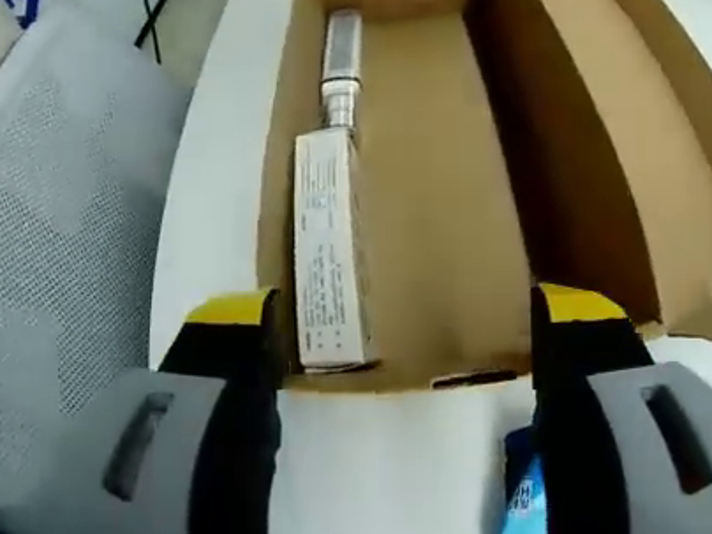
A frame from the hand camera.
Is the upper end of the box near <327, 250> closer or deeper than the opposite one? Deeper
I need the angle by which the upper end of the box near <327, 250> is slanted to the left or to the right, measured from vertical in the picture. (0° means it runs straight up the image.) 2 deg to the left
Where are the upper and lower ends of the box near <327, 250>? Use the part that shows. <325, 129> and <335, 370>
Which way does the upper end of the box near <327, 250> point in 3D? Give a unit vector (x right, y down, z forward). x=-0.06, y=-0.97, z=0.25
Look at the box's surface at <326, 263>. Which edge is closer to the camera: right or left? The right edge
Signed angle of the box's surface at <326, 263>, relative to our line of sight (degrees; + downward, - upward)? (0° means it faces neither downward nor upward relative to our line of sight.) -15
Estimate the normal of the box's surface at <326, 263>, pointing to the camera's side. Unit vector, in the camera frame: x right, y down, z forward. x=-0.18, y=-0.23, z=-0.96
